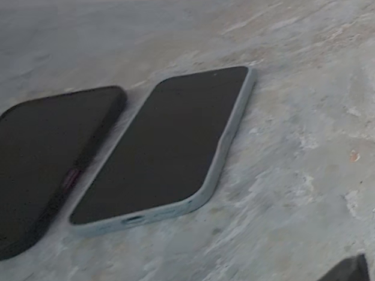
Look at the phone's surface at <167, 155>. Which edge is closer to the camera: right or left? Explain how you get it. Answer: Normal (right, down, forward): x=-0.41, y=-0.72, z=-0.56
Result: the right edge
